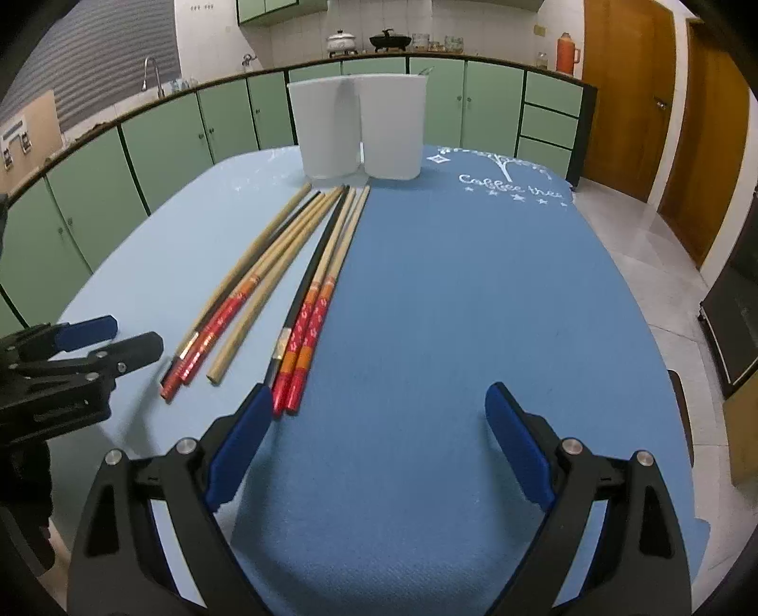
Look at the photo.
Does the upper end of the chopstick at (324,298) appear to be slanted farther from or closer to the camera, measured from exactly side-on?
Farther.
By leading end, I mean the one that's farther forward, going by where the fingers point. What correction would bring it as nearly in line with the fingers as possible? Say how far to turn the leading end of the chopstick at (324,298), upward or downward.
Turn it 32 degrees down.
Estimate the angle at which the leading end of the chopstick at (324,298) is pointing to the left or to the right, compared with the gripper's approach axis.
8 degrees right.
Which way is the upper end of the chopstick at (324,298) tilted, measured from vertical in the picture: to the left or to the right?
Right.
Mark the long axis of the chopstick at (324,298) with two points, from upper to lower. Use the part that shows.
(367,185) and (288,412)
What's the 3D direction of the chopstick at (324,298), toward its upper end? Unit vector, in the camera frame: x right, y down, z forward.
(0.12, -0.72, 0.68)
